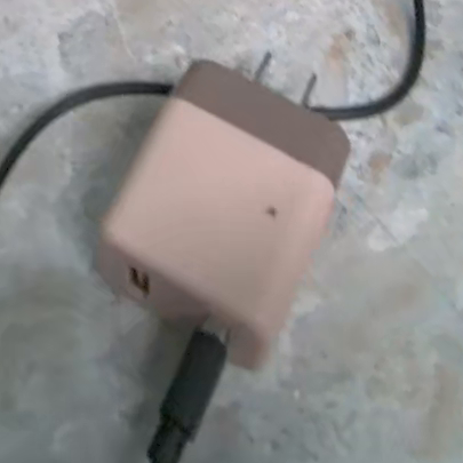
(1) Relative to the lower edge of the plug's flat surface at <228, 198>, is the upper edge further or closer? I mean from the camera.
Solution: Further
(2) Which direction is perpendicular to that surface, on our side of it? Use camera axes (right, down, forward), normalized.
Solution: (0.03, -0.34, -0.94)
